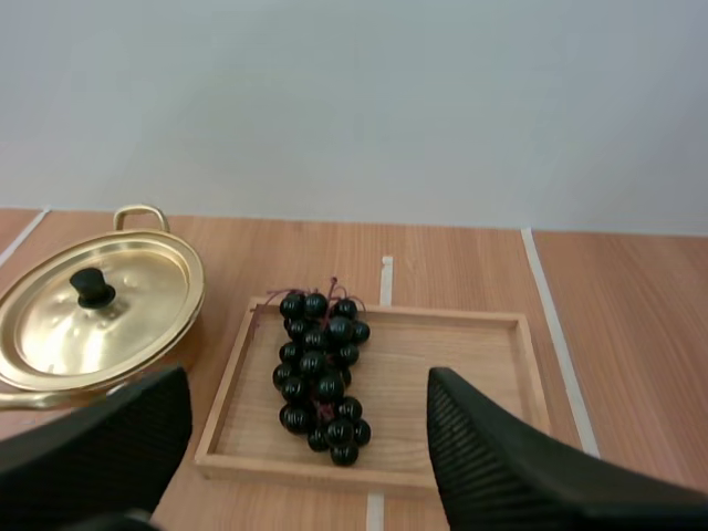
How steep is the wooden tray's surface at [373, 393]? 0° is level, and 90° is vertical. 1°.
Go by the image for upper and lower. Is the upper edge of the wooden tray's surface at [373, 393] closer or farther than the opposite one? Farther.
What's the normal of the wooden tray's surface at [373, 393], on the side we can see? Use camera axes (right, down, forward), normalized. x=-0.02, y=-0.70, z=-0.71
